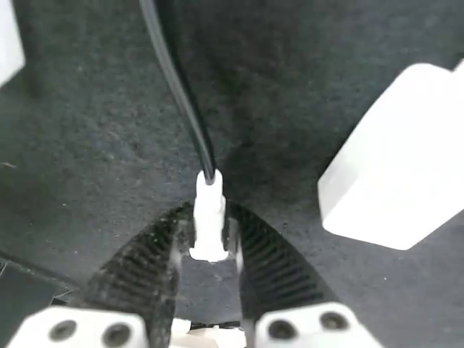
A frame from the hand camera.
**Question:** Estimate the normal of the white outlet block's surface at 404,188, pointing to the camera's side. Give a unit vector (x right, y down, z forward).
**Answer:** (-0.13, 0.72, -0.68)

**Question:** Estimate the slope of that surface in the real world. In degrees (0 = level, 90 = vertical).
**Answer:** 4°

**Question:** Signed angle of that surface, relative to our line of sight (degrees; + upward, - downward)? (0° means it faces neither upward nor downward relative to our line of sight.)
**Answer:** -49

